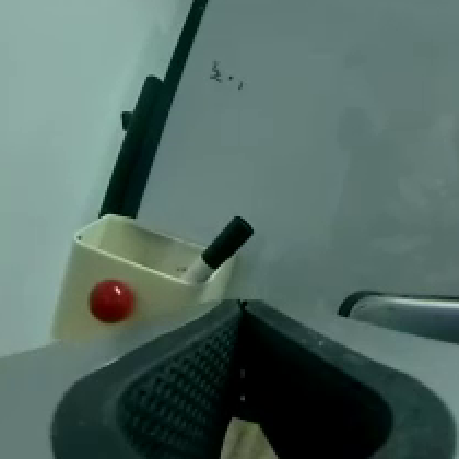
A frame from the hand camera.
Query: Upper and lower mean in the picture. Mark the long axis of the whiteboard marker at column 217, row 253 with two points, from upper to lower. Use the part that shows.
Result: column 247, row 222 and column 186, row 284
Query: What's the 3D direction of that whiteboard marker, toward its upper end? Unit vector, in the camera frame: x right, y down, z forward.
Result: x=0.66, y=-0.69, z=-0.29
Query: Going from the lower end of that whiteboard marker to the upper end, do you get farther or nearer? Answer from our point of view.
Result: Nearer.
